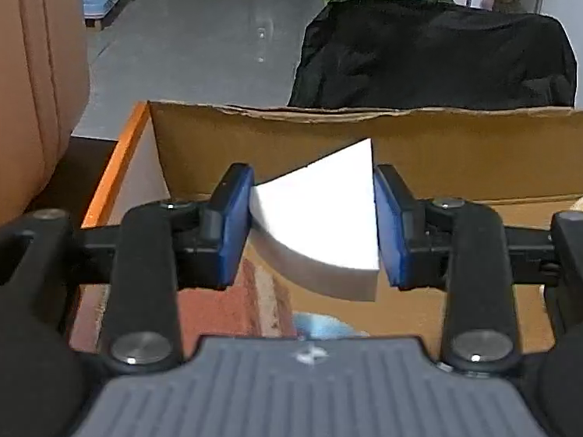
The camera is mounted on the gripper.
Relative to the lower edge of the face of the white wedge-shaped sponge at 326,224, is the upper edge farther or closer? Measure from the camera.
farther
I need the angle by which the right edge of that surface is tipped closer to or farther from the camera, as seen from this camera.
5° closer to the camera
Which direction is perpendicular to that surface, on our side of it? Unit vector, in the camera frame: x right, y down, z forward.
[-0.11, -0.61, -0.79]
